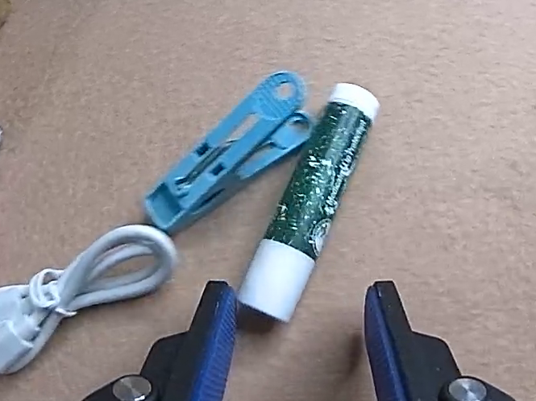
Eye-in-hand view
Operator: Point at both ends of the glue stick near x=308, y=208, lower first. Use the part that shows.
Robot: x=253, y=329 and x=361, y=87
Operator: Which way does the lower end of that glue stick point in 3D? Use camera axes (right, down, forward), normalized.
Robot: [-0.41, 0.87, -0.27]
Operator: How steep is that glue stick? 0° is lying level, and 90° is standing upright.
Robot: 0°
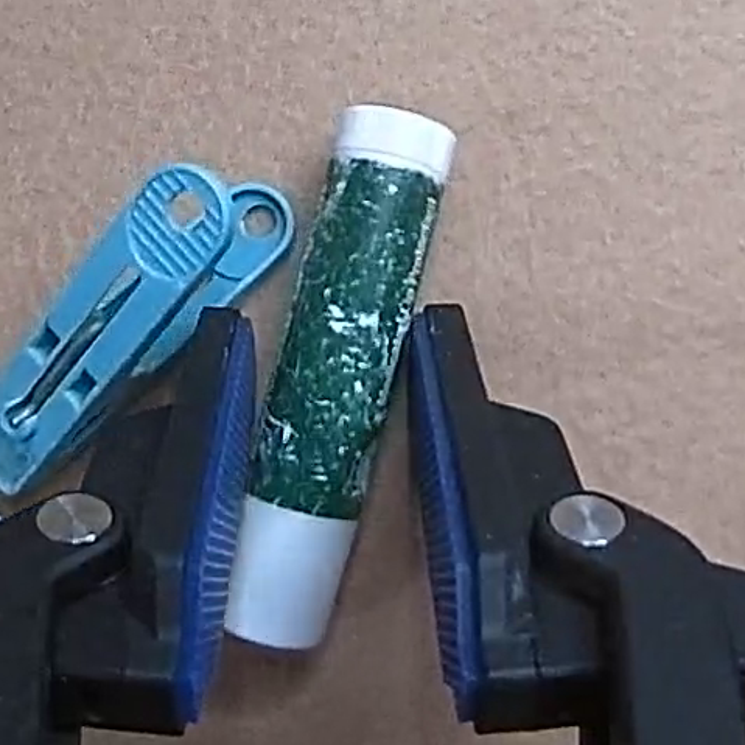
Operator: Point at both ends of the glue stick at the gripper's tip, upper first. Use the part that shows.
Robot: x=398, y=108 and x=265, y=646
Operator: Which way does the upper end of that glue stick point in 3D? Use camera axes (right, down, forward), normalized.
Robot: [0.23, -0.97, 0.00]
